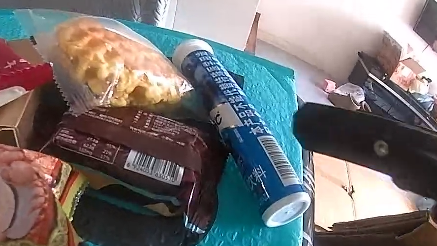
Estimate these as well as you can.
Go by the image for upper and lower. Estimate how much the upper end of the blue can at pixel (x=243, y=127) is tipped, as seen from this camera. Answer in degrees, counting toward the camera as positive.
-40
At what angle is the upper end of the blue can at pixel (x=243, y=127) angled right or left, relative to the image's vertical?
Left by 31 degrees.
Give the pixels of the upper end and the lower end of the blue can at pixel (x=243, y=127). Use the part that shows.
(x=182, y=42) and (x=291, y=221)
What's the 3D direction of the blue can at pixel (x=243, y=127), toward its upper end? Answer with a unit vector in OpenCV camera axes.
(-0.38, -0.68, 0.62)
